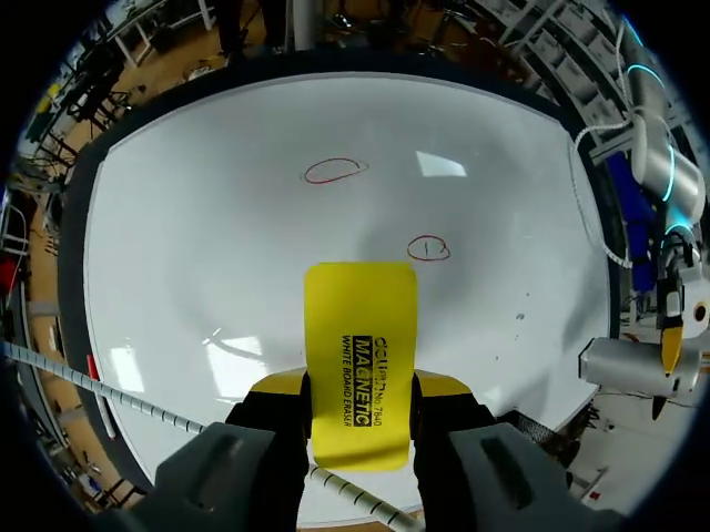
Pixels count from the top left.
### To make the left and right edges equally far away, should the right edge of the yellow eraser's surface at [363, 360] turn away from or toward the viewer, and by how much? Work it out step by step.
Normal (right, down, forward): x=-0.04, y=-0.17, z=-0.98
Result: 0°

